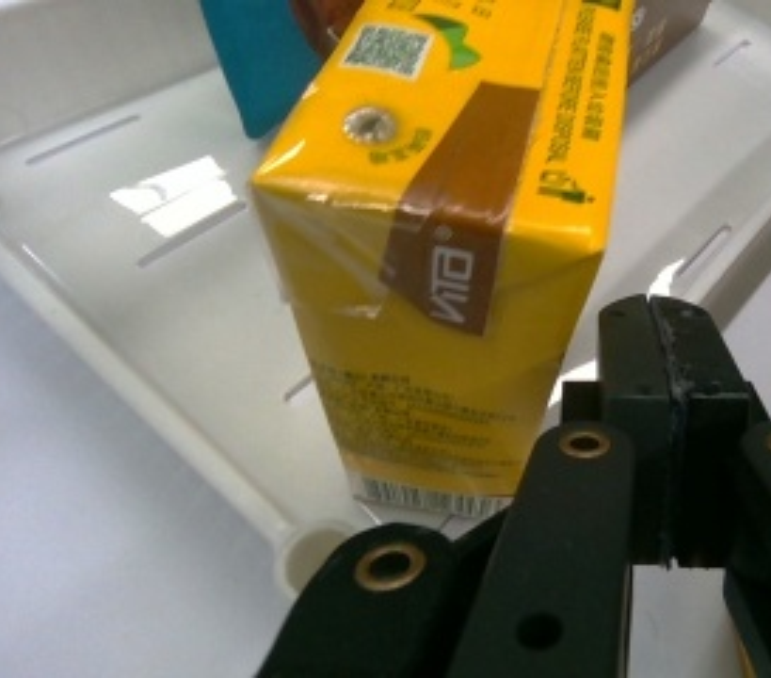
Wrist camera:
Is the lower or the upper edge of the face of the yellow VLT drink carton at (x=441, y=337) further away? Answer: lower
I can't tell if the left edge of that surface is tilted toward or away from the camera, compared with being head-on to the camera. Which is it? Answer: away
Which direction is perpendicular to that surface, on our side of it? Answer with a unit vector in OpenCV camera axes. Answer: x=-0.25, y=0.81, z=-0.54
